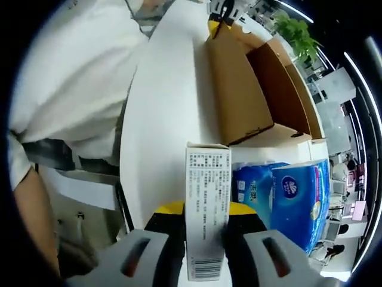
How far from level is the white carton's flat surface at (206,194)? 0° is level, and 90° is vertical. 20 degrees
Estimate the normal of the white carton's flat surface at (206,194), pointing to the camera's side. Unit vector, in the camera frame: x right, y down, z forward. [0.00, -0.12, -0.99]
